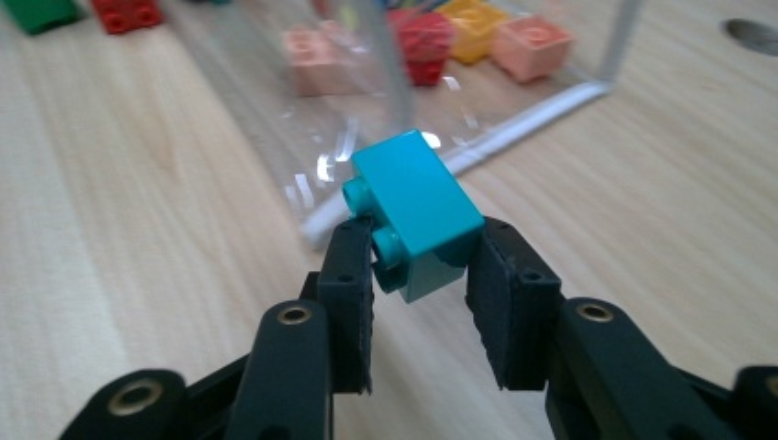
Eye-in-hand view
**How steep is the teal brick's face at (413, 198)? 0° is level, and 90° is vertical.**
7 degrees

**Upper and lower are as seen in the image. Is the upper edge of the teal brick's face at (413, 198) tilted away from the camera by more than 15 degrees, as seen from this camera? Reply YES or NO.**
YES

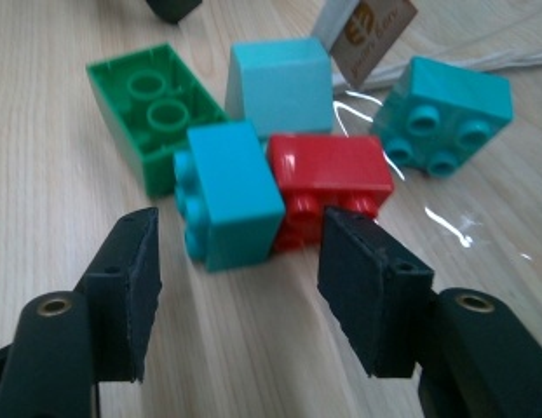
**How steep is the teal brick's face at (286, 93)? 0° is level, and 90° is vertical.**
41 degrees

